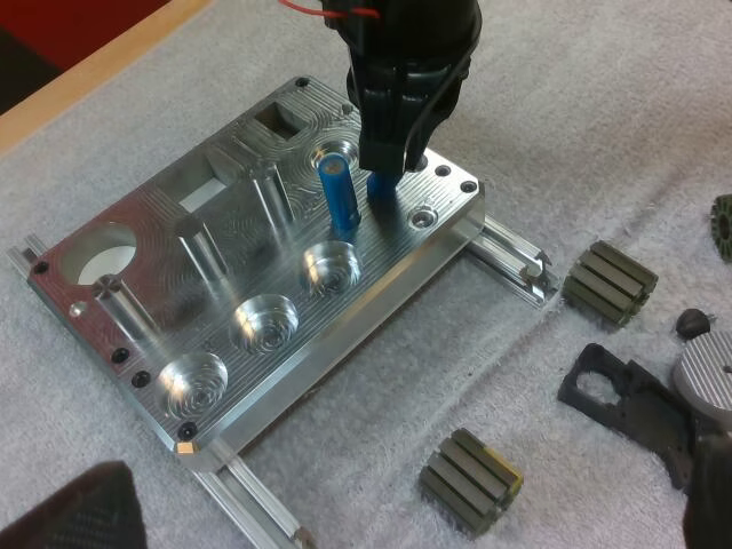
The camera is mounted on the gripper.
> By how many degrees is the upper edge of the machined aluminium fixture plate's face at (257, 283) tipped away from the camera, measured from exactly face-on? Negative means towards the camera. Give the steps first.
Normal (right, down, forward): (-0.14, -0.54, -0.83)
Result: 34
